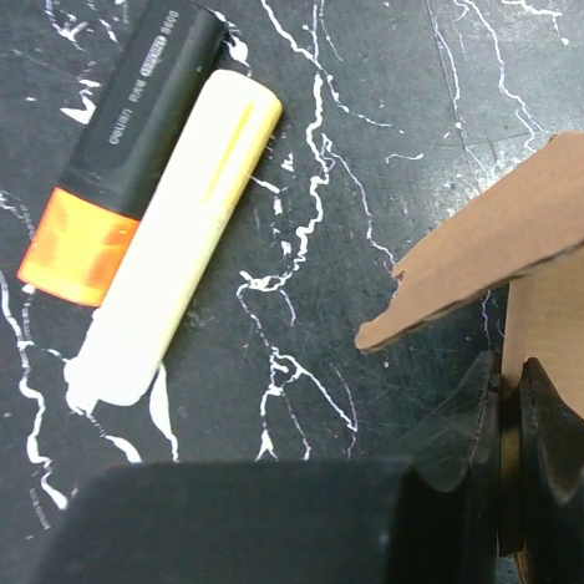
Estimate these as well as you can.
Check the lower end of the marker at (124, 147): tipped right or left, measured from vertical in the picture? left
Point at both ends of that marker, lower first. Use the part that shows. (54, 296) and (192, 1)
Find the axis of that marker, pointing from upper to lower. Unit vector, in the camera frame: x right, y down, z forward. (-0.39, 0.91, 0.13)
